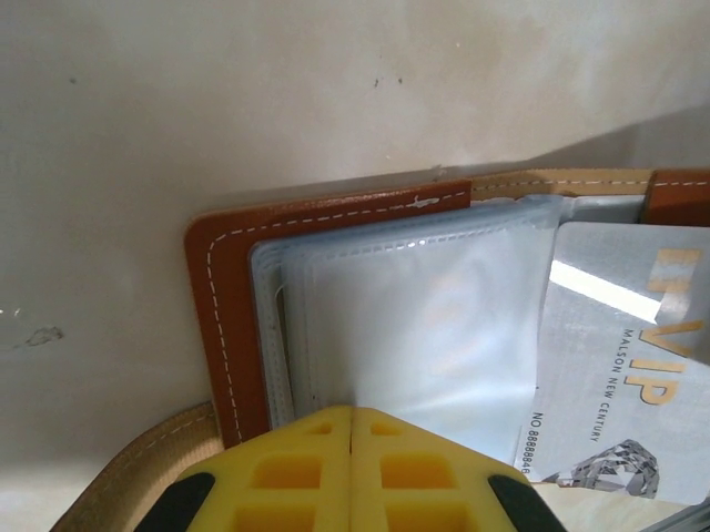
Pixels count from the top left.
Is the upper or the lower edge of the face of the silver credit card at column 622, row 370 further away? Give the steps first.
Normal (right, down, forward): (-0.05, 0.42, -0.90)
Result: The lower edge

